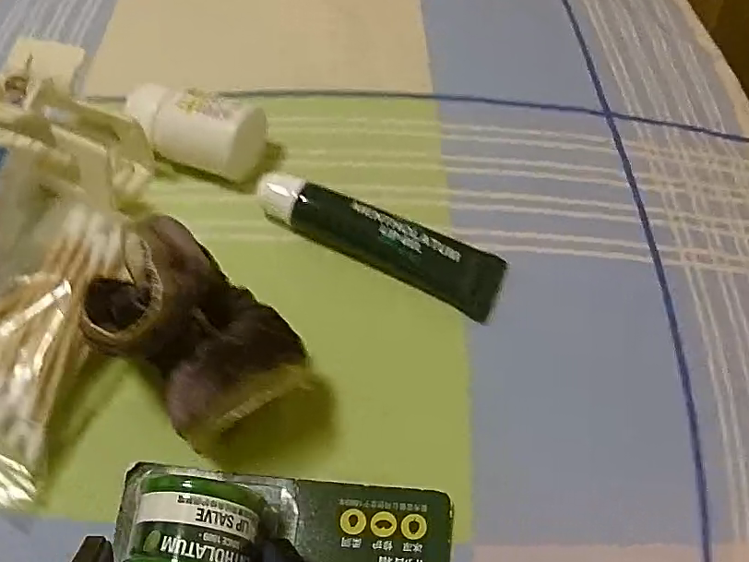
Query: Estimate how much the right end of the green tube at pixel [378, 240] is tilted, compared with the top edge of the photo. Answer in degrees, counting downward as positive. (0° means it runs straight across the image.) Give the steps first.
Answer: Ends: right [498, 297]; left [255, 188]
Result: 24
